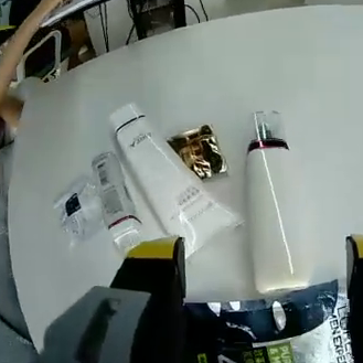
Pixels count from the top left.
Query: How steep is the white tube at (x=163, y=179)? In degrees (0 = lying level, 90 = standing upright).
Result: 8 degrees
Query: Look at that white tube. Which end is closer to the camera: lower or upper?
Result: Lower
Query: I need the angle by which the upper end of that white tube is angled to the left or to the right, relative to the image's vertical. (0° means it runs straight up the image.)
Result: 37 degrees left
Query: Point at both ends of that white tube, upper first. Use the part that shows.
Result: (x=118, y=109) and (x=217, y=243)
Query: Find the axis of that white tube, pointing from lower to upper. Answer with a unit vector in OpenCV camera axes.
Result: (-0.58, -0.71, 0.39)
